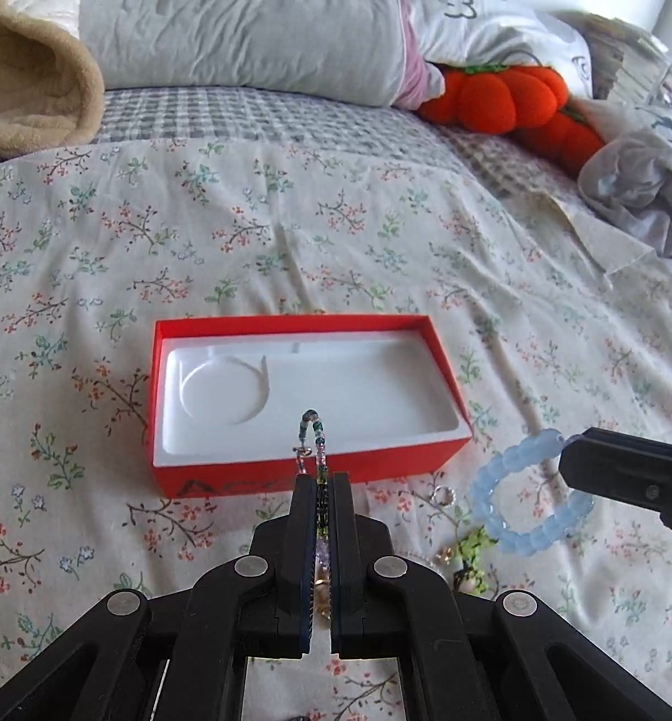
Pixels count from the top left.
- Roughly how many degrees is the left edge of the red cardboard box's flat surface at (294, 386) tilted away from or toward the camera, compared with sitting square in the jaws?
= Toward the camera by 8°
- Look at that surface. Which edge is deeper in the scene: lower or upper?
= The upper edge
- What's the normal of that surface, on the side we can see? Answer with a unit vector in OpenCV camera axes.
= (0.18, -0.58, -0.80)
